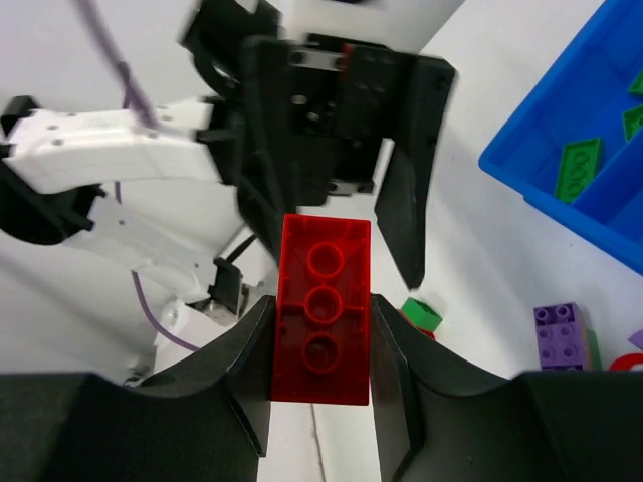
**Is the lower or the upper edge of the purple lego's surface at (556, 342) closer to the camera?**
Lower

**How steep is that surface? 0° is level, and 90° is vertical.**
1°

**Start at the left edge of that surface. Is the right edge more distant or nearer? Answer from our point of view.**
Nearer

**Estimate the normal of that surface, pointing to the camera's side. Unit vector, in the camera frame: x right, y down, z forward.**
x=-0.76, y=-0.35, z=-0.55

